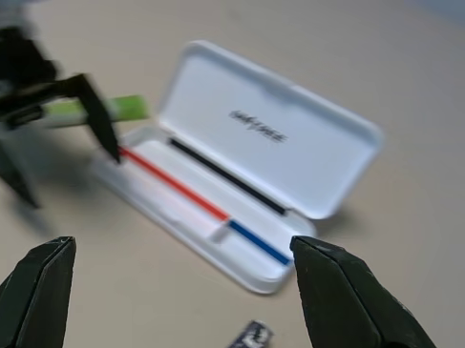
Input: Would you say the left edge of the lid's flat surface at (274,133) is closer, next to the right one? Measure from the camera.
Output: no
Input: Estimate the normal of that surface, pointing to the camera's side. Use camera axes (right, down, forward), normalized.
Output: [-0.39, 0.09, -0.92]
